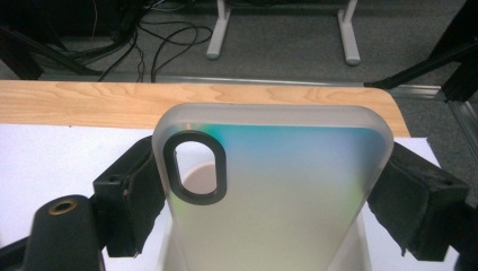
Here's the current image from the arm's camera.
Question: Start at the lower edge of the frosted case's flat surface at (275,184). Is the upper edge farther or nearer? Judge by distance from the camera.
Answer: Nearer.

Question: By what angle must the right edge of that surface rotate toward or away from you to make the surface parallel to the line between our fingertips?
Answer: Turn it 1 degree away from me.

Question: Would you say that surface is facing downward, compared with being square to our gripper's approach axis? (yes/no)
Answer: Yes.

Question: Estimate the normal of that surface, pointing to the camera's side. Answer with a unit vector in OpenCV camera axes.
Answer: (-0.02, 0.54, -0.84)

